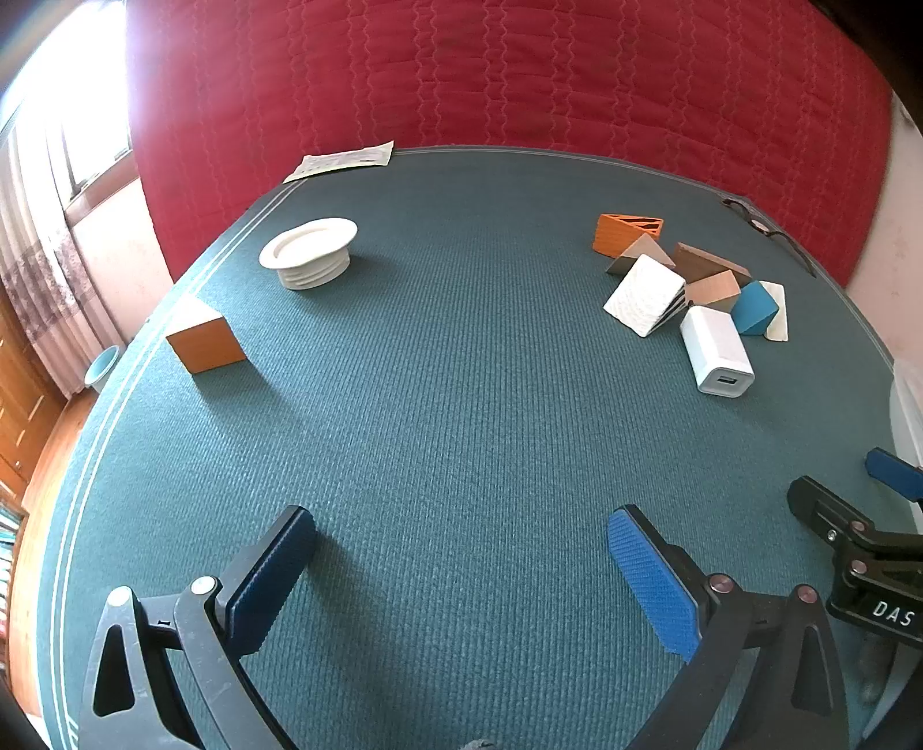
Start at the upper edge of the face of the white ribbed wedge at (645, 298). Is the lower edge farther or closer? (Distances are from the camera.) closer
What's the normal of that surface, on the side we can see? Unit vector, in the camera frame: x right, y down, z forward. (-0.57, -0.14, -0.81)
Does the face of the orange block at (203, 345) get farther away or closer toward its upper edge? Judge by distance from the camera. closer
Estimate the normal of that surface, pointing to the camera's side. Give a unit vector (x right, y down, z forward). (0.23, 0.72, -0.65)
